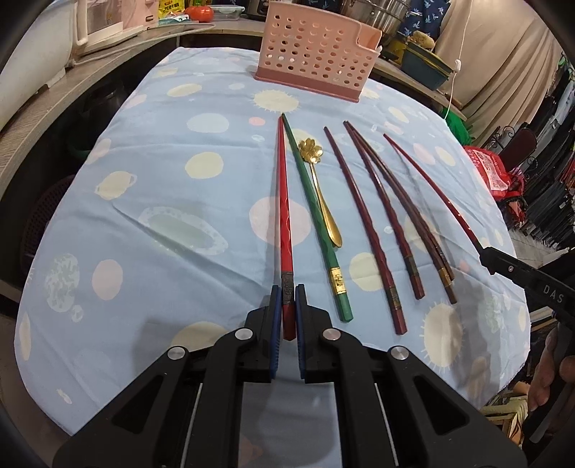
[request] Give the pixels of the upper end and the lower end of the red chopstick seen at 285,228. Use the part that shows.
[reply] 279,116 and 290,340
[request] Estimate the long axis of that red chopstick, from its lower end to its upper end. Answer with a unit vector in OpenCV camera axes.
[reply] x=-0.05, y=-0.80, z=0.60
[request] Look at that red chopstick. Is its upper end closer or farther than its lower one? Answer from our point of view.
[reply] farther
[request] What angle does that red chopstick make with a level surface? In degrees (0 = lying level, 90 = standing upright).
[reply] 8°
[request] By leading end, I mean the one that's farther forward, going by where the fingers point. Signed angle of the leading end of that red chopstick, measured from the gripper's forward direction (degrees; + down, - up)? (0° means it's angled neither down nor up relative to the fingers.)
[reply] -38
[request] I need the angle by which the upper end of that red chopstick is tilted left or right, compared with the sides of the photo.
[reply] left by 3°
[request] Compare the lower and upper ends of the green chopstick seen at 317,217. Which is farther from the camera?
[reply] upper
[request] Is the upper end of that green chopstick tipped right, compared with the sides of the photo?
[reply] no
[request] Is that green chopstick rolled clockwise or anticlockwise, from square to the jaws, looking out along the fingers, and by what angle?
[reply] anticlockwise by 15°
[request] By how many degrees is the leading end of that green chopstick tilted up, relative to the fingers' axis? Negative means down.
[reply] 47
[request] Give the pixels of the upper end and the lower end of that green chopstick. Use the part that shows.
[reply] 282,114 and 347,322
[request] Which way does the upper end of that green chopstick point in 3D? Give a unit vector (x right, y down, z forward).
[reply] x=-0.20, y=-0.87, z=0.46
